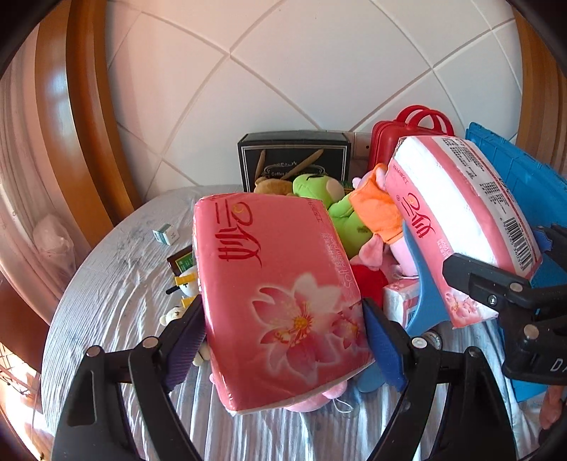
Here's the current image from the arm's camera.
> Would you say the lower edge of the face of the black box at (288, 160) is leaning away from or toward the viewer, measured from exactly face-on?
Away from the viewer.
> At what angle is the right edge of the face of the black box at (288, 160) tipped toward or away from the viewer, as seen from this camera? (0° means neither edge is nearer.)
Toward the viewer by 3 degrees.
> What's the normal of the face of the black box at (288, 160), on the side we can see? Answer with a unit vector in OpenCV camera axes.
(-0.07, 0.59, -0.80)
